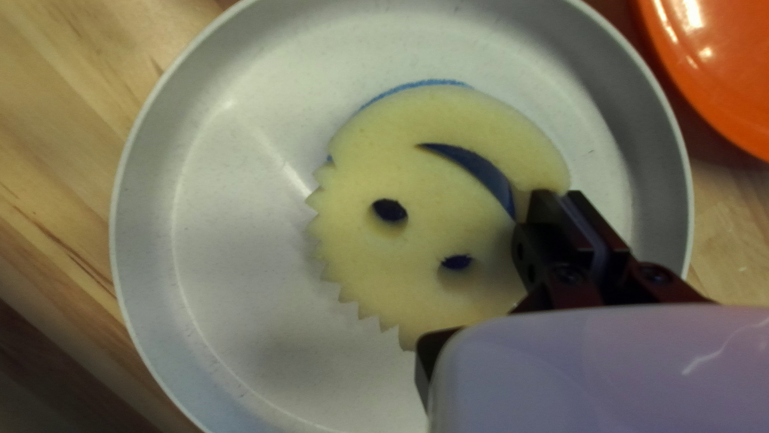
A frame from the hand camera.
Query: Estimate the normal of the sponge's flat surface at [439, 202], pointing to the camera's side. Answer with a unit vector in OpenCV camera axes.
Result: x=-0.13, y=0.40, z=-0.90
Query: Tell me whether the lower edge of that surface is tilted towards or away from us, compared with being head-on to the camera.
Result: away
